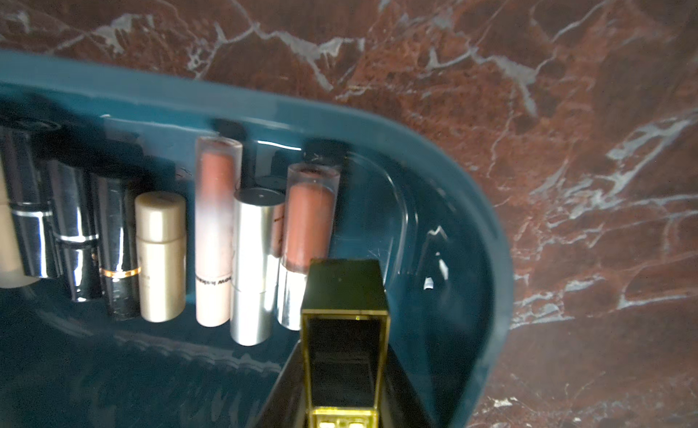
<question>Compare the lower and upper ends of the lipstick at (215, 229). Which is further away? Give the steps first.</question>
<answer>Ends: upper (218, 136); lower (212, 326)
Axis, lower to upper (right, down, forward): (0.21, -0.92, -0.33)
Result: lower</answer>
